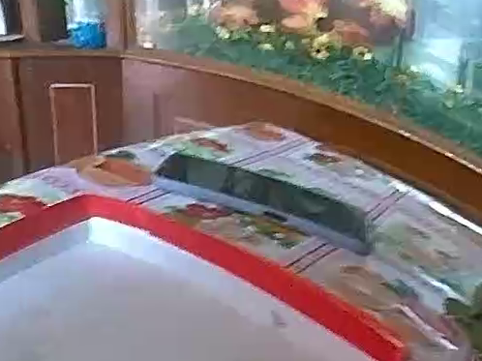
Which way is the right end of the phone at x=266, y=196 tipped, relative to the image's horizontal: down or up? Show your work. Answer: Ends: right x=372, y=237; left x=156, y=166
Result: down
